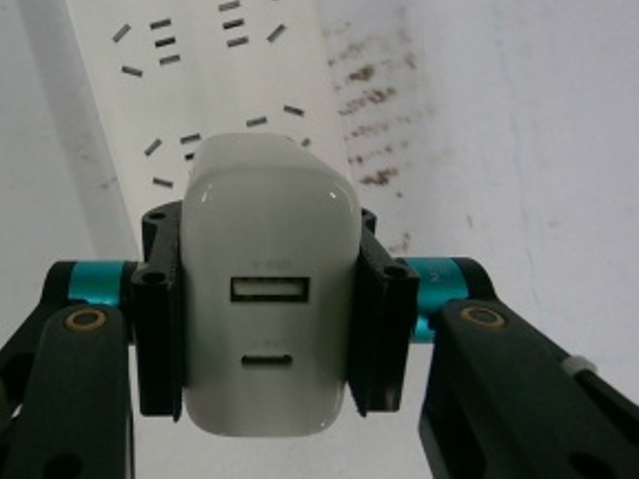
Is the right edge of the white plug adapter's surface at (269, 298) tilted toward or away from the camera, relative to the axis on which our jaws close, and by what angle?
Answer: 1° toward.
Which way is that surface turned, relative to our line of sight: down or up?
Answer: Down.
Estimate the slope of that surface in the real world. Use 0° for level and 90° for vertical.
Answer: 3°.
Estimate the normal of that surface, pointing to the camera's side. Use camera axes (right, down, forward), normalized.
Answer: (0.21, 0.29, -0.93)
